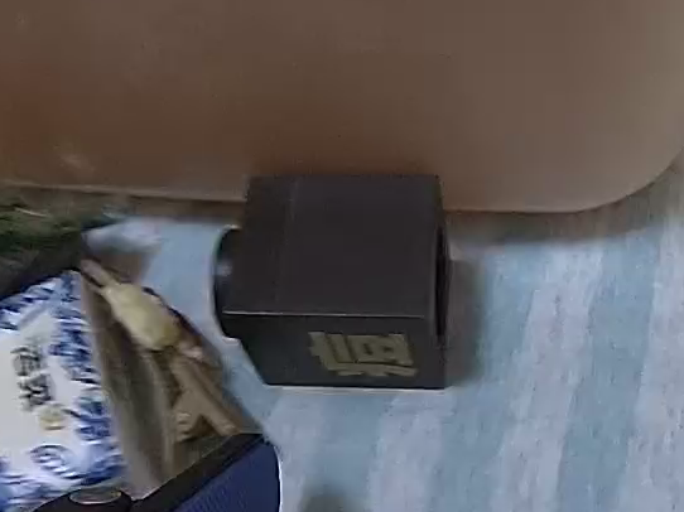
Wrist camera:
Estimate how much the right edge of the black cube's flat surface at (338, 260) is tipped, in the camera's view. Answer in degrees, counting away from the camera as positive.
-13
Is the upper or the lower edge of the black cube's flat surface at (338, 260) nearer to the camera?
Lower.
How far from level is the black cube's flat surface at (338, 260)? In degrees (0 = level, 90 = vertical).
1 deg.
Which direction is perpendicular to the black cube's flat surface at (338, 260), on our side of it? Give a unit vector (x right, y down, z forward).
x=-0.18, y=-0.55, z=-0.82
